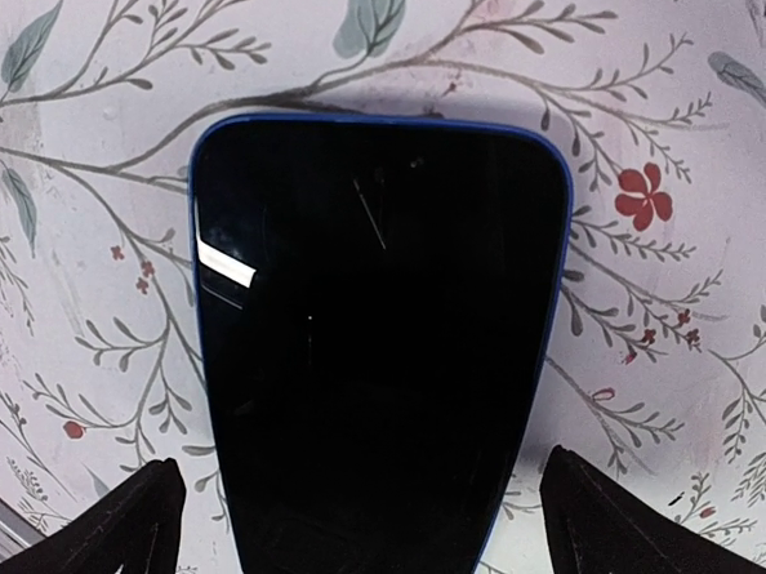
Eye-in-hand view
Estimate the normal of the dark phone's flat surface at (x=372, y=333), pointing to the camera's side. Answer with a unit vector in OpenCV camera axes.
x=-0.10, y=0.35, z=-0.93
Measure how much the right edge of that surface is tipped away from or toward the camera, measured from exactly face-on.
8 deg toward the camera
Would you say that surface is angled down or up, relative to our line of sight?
Down
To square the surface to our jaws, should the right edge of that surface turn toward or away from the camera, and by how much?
Turn it 9 deg away from the camera
